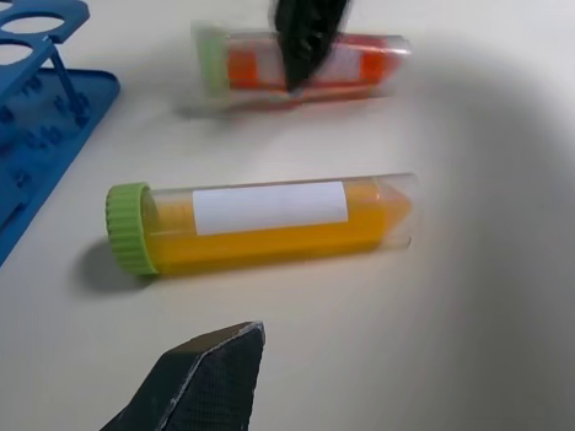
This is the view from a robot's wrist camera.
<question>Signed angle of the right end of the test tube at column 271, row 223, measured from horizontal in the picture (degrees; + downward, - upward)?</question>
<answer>-5</answer>
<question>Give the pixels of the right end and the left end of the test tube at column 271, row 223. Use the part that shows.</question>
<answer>column 417, row 210 and column 108, row 238</answer>
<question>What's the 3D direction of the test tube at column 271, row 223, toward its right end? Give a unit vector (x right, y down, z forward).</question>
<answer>[0.99, -0.10, 0.01]</answer>
